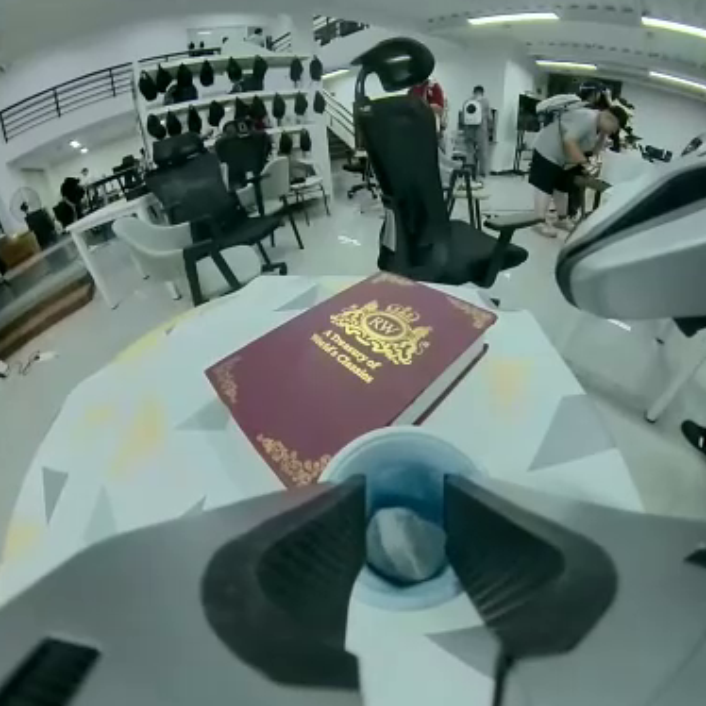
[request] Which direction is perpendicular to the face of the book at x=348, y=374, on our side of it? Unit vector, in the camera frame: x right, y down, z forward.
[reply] [-0.12, -0.73, -0.67]
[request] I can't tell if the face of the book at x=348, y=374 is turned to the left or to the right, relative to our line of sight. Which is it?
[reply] left
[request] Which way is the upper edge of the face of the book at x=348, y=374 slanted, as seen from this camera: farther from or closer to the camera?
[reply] farther
